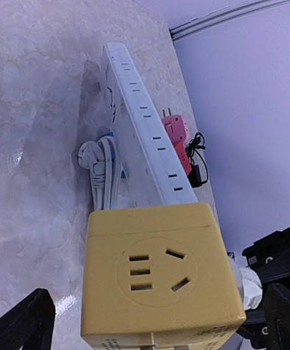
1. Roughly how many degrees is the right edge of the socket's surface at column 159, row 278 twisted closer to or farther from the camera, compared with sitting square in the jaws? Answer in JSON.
{"direction": "farther", "degrees": 3}
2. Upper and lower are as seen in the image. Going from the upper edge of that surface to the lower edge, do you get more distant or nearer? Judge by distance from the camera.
Nearer
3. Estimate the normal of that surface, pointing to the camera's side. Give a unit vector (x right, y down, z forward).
[0.01, -0.75, -0.66]
